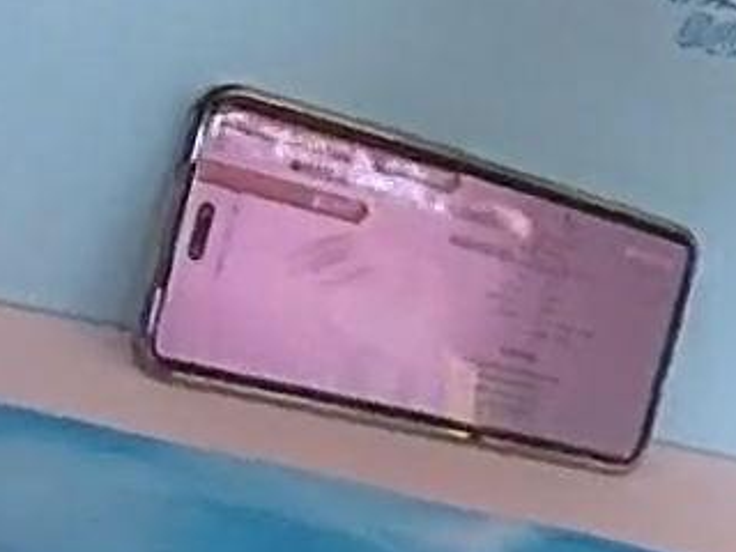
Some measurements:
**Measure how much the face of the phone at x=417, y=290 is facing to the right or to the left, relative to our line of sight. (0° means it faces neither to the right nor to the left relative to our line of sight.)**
Right by 27°.

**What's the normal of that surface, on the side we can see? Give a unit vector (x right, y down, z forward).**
[0.43, 0.08, -0.90]

